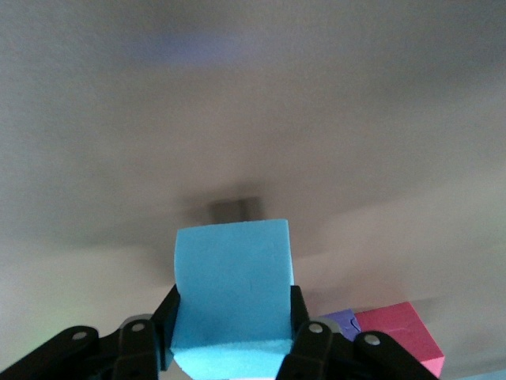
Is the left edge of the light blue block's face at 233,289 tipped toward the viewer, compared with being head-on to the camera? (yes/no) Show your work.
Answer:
Normal (right, down, forward): x=-0.12, y=-0.59, z=-0.80
Result: no
